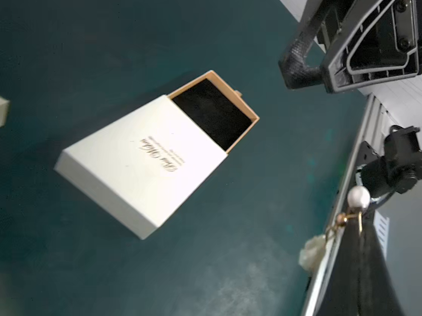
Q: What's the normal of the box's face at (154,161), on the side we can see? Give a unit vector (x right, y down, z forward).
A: [0.38, -0.38, -0.84]
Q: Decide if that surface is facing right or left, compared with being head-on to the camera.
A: Right
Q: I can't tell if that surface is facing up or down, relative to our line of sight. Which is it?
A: Up
